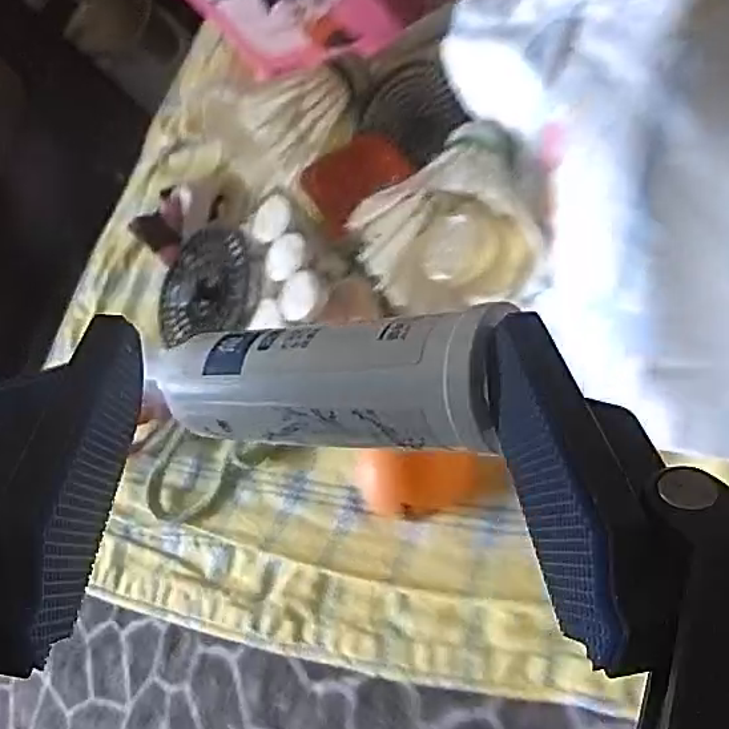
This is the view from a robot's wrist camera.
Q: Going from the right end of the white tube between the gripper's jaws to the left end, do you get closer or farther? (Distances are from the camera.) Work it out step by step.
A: Ends: left 146,388; right 516,384
Axis, right to left (right, down, forward): (-0.83, 0.03, 0.56)
Result: Farther
